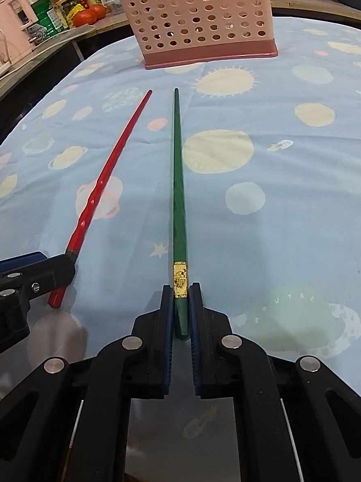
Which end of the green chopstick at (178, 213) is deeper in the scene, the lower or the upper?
upper
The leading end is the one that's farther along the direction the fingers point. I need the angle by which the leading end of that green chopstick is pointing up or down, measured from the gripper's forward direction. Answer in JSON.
{"direction": "up", "degrees": 42}
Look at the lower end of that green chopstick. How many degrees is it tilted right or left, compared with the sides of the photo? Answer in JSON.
{"direction": "right", "degrees": 1}
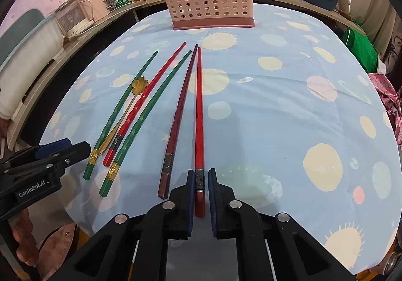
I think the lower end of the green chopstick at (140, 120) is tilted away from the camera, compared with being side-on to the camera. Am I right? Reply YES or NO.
NO
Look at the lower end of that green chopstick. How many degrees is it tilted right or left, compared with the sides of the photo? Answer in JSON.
{"direction": "left", "degrees": 31}
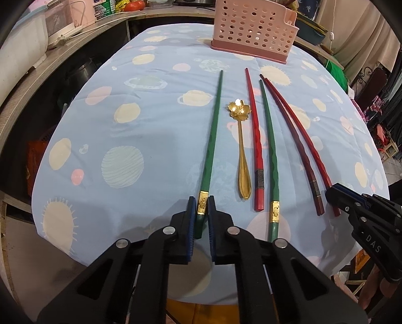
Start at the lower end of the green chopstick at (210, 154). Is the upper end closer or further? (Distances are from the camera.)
further
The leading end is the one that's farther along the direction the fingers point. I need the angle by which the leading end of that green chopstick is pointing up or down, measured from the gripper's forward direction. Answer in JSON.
{"direction": "up", "degrees": 47}
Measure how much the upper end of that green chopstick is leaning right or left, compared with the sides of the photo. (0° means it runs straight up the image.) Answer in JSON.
{"direction": "right", "degrees": 8}
